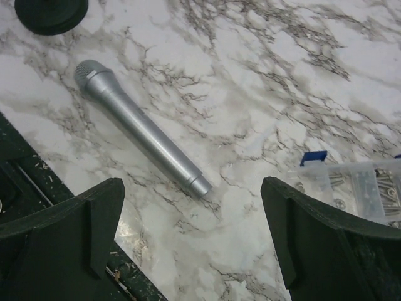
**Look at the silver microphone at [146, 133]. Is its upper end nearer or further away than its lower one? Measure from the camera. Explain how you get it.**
Ends: upper [80, 63]; lower [204, 195]
Axis, lower to upper (right, down, forward): [-0.69, -0.71, 0.13]
Result: Further away

